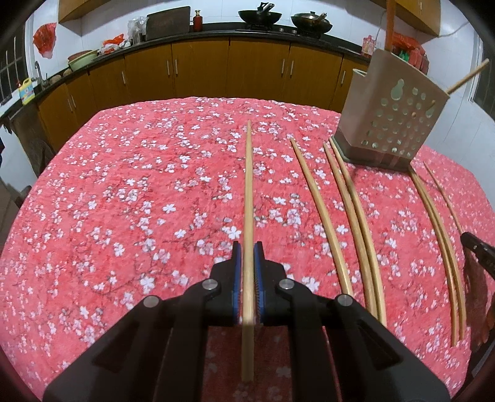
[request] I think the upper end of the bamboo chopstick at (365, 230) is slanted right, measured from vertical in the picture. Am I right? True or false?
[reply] false
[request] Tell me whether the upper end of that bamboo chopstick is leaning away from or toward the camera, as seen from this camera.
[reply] away
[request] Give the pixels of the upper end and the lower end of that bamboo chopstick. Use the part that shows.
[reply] (329, 137) and (382, 327)
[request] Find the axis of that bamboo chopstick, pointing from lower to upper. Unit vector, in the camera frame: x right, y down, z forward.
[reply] x=0.06, y=-0.77, z=0.64
